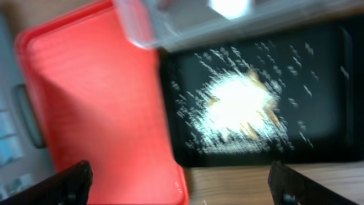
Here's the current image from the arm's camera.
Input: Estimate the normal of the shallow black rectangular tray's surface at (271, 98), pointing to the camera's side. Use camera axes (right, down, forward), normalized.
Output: [-0.26, 0.20, -0.95]
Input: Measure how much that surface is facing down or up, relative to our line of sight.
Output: down by 10 deg
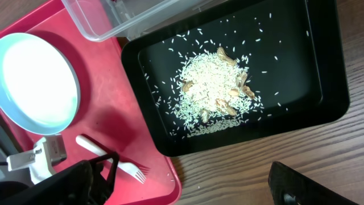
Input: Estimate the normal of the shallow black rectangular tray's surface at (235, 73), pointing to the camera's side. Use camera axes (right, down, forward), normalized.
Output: [-0.17, 0.27, -0.95]
